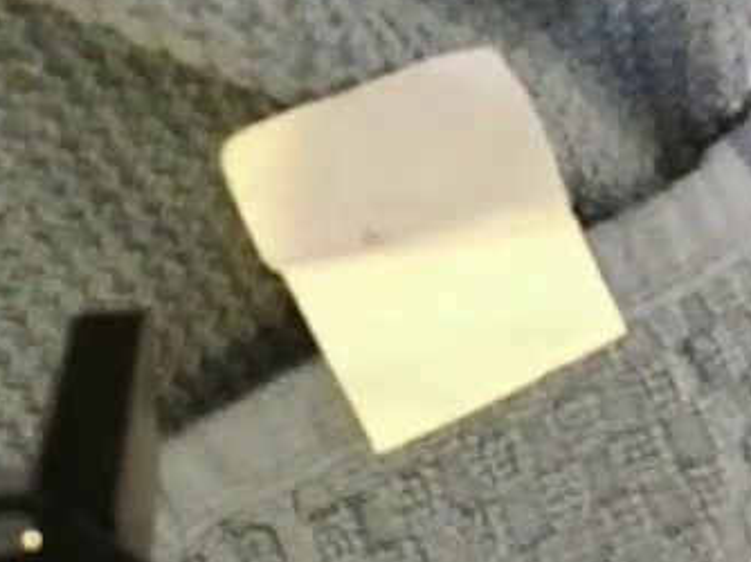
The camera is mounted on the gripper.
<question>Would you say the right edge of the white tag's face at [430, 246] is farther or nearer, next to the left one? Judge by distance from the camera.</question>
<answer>farther</answer>
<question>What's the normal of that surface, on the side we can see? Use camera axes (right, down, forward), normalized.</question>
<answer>(0.42, 0.12, -0.90)</answer>
